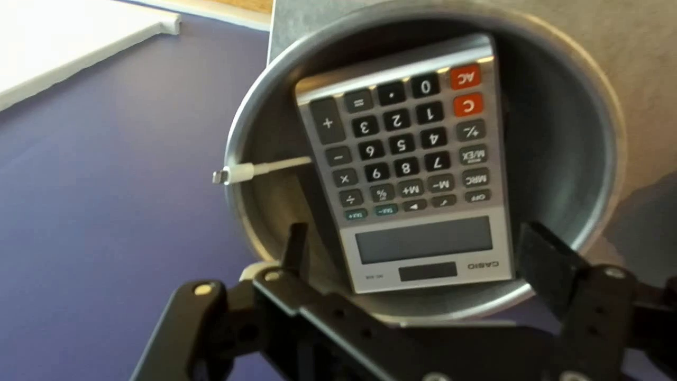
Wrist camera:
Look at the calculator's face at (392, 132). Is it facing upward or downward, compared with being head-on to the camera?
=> downward
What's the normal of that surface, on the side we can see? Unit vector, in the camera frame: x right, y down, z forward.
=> (-0.16, 0.51, -0.84)
